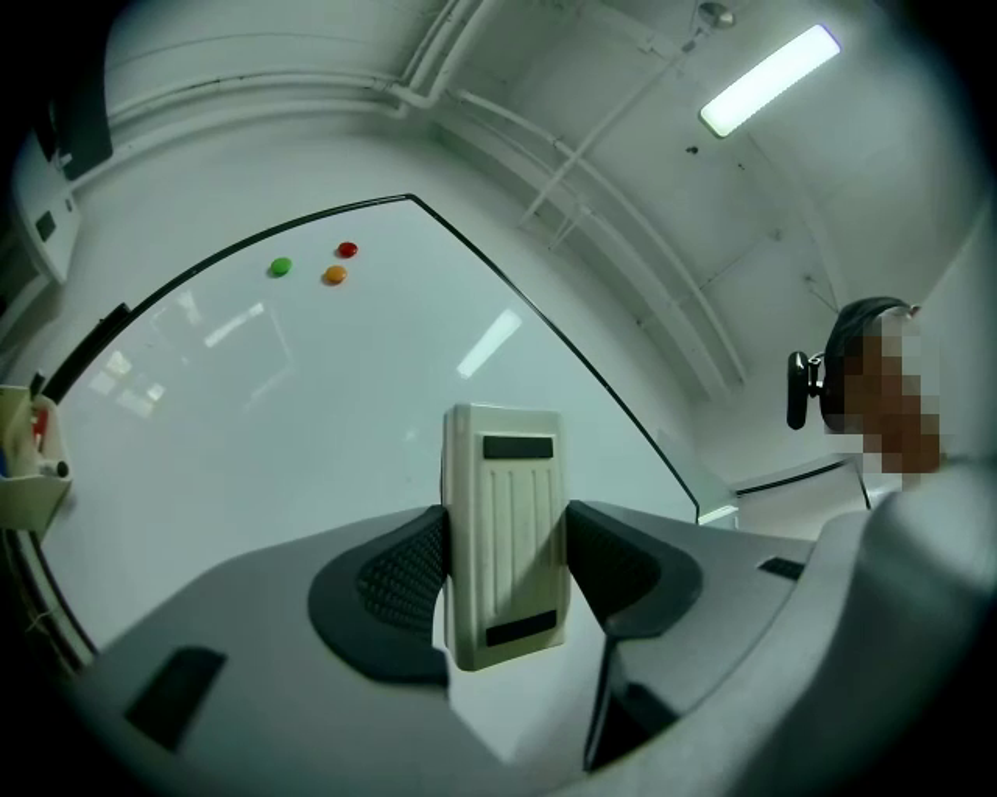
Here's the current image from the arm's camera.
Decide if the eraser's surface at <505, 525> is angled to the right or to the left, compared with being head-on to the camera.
Right
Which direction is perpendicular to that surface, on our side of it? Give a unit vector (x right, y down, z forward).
x=0.31, y=-0.26, z=-0.92
